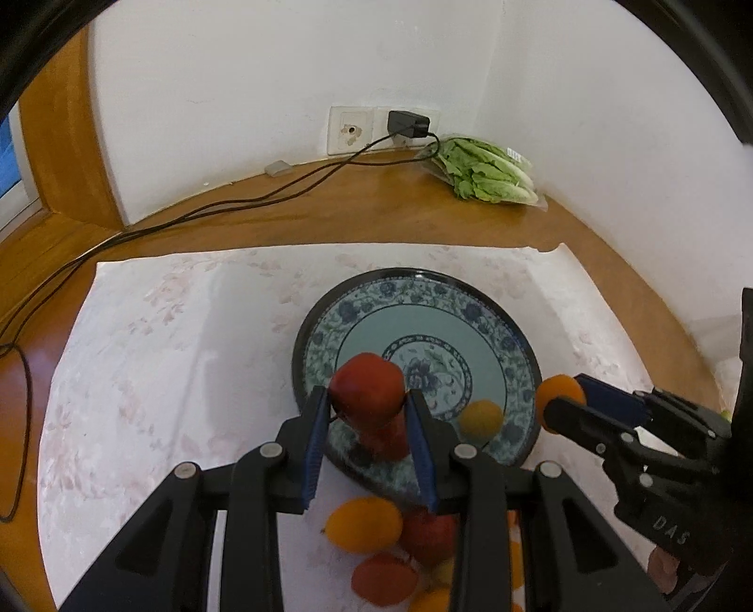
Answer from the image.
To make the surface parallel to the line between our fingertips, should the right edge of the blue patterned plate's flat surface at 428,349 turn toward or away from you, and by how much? turn it toward me by 7°
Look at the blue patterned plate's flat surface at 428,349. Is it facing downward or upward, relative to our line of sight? up
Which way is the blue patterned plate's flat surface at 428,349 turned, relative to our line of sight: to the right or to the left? right
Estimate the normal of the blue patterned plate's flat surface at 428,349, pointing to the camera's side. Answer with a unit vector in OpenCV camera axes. (0.18, -0.63, -0.75)
